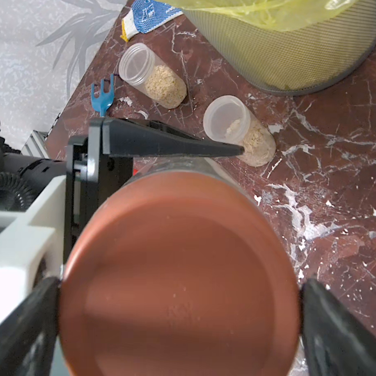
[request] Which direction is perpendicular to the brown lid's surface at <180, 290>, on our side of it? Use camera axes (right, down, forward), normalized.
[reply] [0.01, 0.25, -0.97]
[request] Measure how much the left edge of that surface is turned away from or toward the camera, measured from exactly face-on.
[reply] Away by 1°
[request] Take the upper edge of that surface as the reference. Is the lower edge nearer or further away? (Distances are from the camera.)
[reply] Further away
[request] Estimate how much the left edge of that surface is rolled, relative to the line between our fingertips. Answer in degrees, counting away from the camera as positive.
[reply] 1
